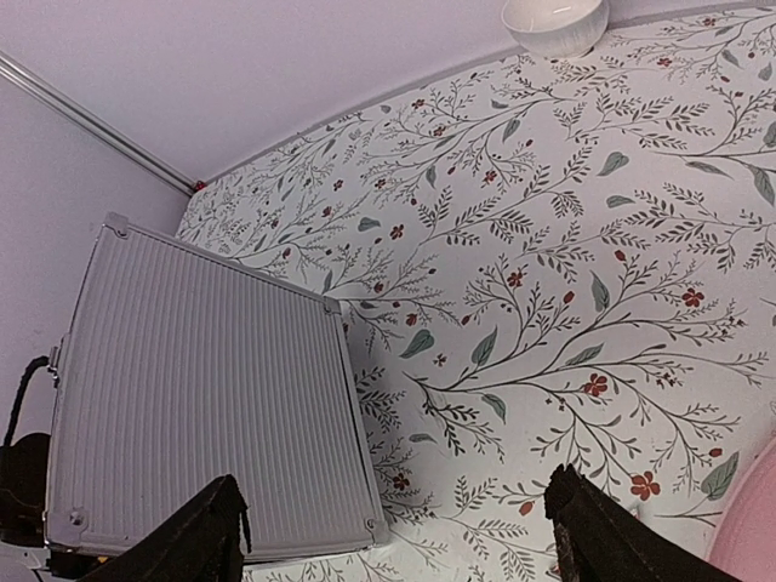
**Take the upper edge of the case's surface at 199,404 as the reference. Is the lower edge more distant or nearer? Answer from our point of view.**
nearer

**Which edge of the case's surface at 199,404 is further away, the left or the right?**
the right edge

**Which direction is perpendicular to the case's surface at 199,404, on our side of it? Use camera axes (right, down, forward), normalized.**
[0.69, -0.50, -0.53]

